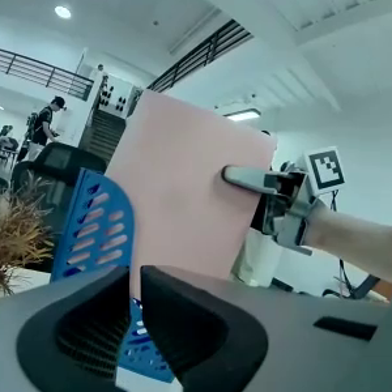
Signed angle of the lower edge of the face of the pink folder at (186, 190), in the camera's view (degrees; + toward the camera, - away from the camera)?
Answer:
3
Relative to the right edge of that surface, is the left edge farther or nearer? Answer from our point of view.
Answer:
nearer
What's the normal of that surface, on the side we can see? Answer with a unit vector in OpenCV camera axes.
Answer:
x=0.26, y=-0.01, z=-0.97
